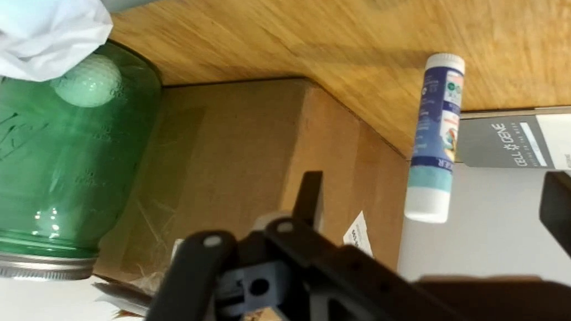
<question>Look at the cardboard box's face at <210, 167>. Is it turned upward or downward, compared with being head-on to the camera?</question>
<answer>Up.</answer>
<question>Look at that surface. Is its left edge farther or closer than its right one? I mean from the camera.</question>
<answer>Farther.</answer>
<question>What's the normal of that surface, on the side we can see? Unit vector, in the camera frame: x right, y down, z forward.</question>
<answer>x=-0.58, y=-0.31, z=-0.75</answer>
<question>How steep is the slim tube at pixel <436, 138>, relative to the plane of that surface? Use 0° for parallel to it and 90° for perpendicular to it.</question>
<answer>3°.</answer>
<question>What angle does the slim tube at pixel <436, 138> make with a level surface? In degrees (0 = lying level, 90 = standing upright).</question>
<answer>87°.</answer>
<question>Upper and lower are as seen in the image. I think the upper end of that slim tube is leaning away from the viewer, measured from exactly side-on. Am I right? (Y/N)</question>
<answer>Y</answer>
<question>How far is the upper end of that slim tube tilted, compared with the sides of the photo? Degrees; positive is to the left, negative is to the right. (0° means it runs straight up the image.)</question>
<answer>-6</answer>
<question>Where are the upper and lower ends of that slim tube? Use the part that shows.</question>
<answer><446, 53> and <427, 223></answer>
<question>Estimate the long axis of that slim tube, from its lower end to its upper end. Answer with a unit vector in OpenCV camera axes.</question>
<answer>x=0.20, y=-0.96, z=0.19</answer>
